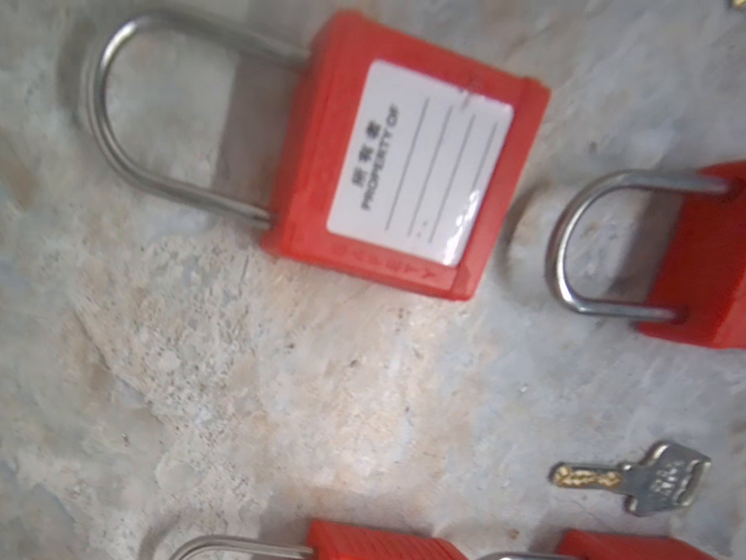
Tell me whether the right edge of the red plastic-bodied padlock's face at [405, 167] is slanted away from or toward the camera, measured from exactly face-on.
away
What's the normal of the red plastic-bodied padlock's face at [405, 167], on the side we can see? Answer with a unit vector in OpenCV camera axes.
[0.42, 0.10, -0.90]
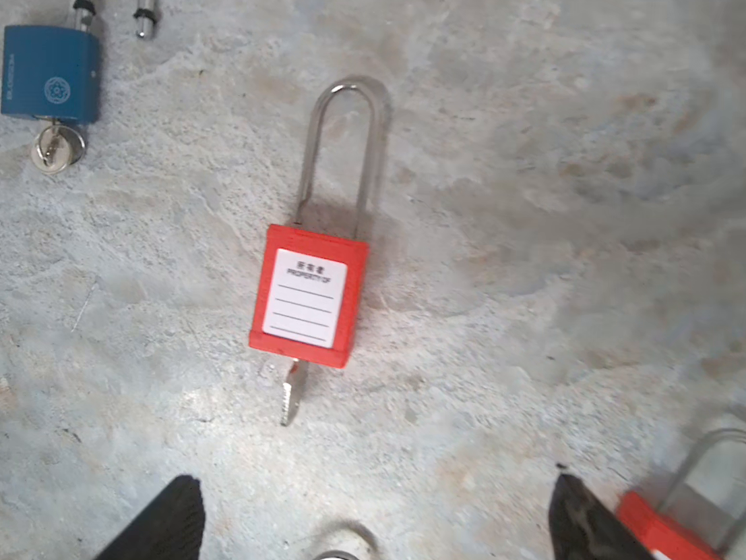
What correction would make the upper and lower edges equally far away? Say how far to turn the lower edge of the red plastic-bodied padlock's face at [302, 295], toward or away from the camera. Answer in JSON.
{"turn": "toward", "degrees": 6}
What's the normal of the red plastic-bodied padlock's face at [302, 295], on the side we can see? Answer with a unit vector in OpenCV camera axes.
[-0.09, 0.07, -0.99]
